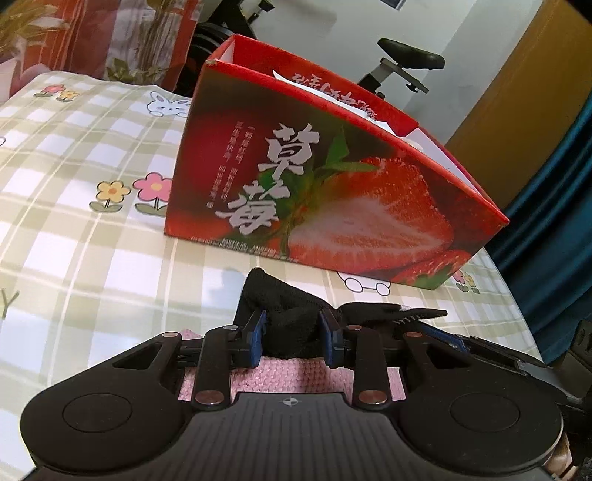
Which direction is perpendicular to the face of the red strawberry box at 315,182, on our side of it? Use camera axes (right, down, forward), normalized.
(0.13, 0.72, -0.68)

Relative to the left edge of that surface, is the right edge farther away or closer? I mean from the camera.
farther away

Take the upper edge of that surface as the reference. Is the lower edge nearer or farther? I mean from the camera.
farther

